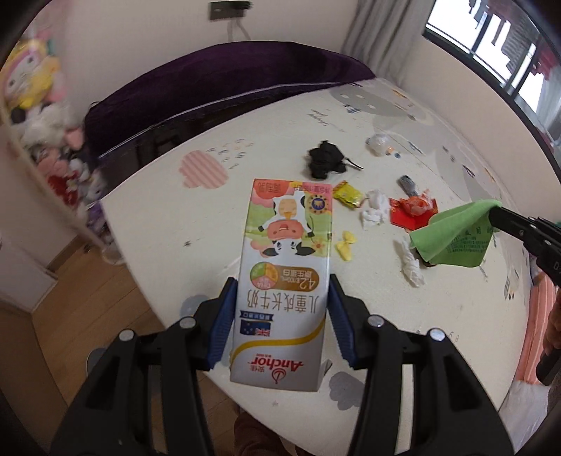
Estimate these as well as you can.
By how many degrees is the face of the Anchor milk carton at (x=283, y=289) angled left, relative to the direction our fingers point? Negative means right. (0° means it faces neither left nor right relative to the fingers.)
3
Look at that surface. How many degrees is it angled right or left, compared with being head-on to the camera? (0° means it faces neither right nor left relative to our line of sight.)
left by 1 deg
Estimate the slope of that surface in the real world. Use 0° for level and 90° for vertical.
14 deg
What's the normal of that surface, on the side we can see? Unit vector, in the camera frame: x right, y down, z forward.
[-0.04, -0.31, -0.95]
